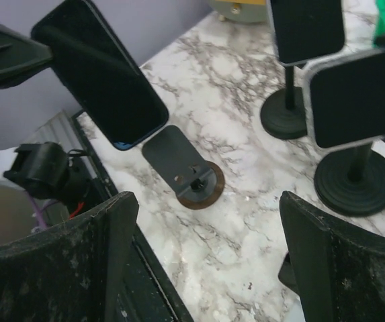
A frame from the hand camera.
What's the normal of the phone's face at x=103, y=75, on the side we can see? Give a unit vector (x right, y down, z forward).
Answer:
(-0.07, 0.31, -0.95)
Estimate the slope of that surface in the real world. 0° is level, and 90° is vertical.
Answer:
50°
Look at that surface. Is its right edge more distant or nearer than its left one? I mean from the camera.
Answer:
nearer
